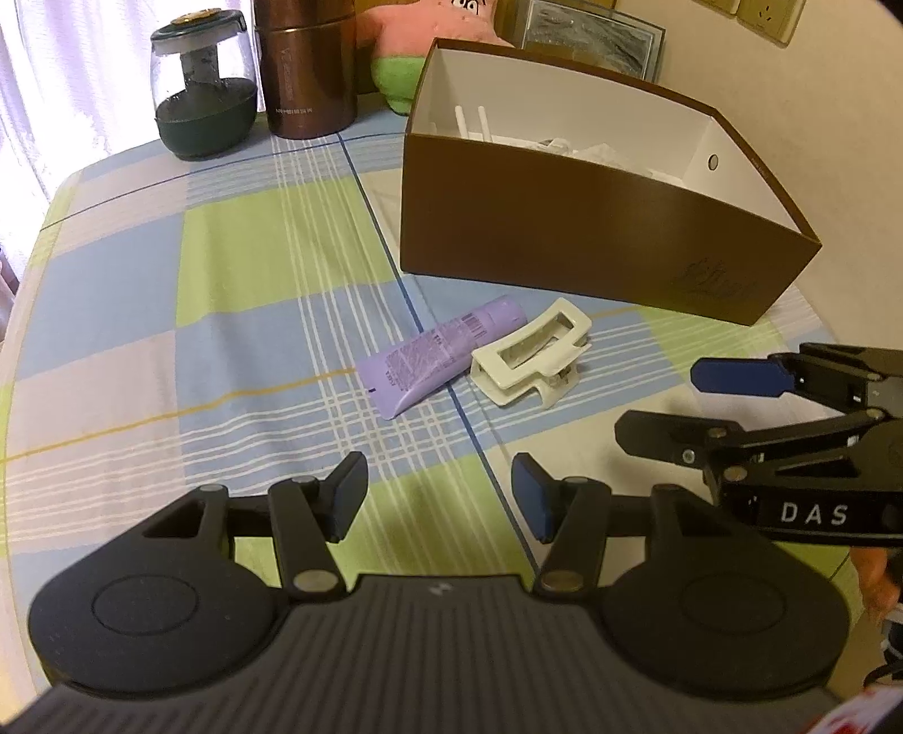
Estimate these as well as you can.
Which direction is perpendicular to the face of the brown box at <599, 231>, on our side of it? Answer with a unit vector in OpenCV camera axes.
[-0.05, 0.87, -0.50]
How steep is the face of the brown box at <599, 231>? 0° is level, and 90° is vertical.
88 deg.
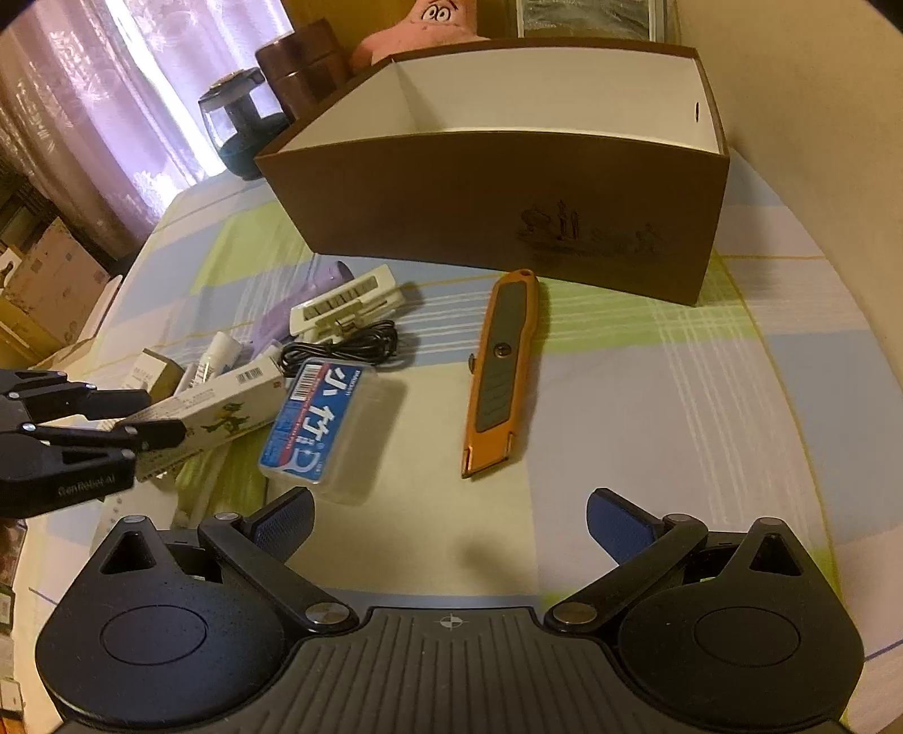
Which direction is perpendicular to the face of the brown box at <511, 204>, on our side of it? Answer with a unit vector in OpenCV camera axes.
[-0.37, 0.83, -0.42]
